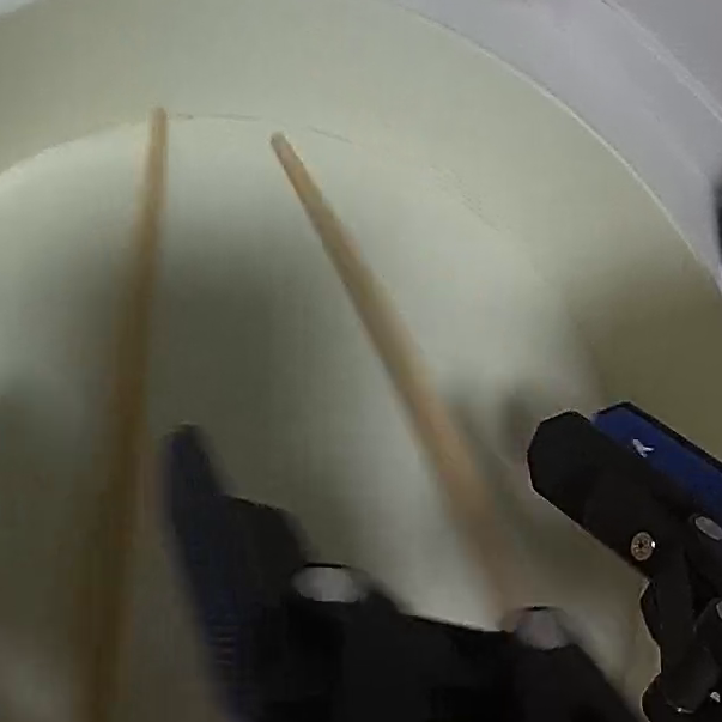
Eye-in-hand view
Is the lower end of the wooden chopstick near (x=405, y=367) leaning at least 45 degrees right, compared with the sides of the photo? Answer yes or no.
No

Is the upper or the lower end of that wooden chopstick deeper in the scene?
Upper

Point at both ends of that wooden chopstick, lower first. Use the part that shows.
(x=514, y=607) and (x=272, y=136)

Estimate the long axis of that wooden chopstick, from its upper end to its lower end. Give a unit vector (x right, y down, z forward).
(0.46, 0.86, -0.21)

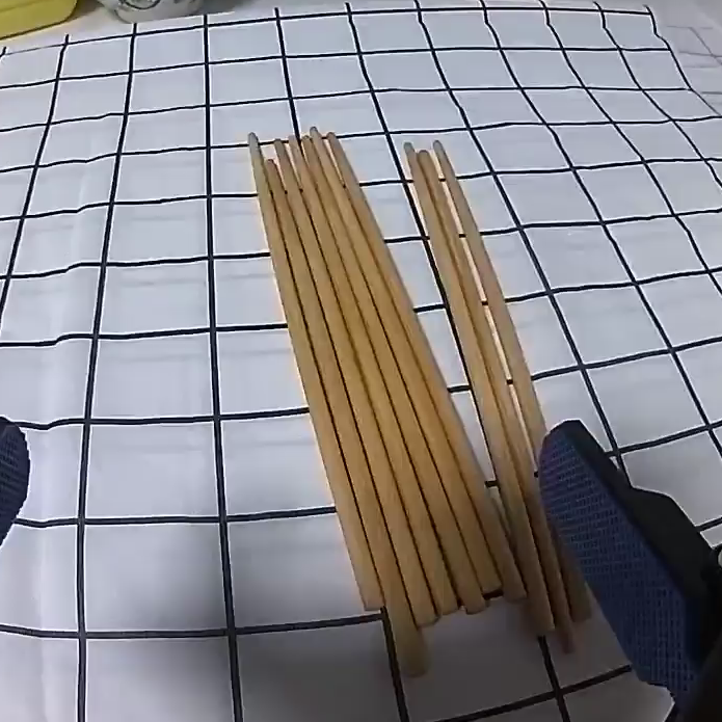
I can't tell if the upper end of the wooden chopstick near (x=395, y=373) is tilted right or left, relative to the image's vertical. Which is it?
Left

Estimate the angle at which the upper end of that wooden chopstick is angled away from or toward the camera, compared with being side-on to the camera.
Away by 35 degrees

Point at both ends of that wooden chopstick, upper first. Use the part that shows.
(x=311, y=133) and (x=472, y=613)

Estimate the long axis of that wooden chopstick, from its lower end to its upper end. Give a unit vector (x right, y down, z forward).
(-0.25, -0.82, 0.52)

